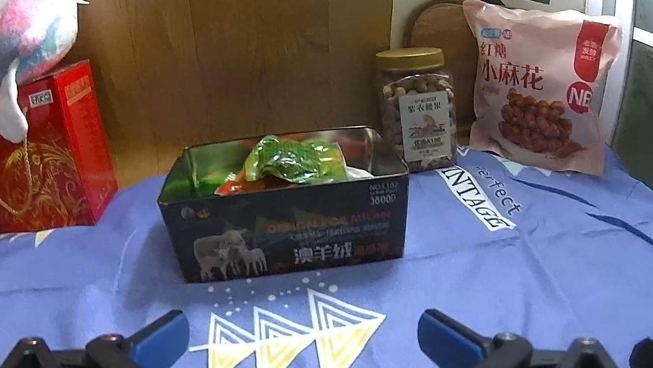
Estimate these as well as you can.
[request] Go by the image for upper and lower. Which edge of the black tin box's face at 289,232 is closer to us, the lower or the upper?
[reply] The upper edge.
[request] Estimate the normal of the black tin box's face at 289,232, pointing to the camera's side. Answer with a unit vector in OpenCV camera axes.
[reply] (0.16, 0.45, -0.88)
